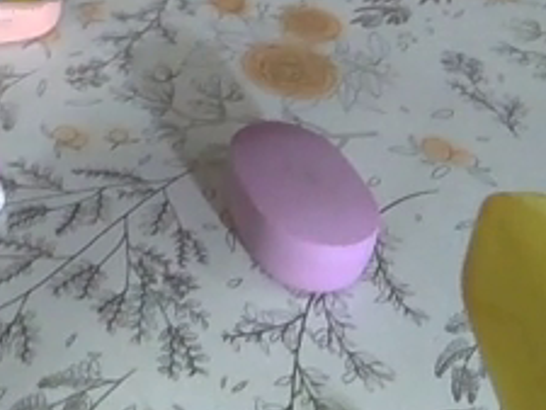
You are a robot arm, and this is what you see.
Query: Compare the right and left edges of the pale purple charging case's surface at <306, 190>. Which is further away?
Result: Right
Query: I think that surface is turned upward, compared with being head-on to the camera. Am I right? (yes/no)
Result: Yes
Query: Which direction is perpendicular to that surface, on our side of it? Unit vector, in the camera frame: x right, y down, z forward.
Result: x=0.16, y=-0.70, z=-0.70
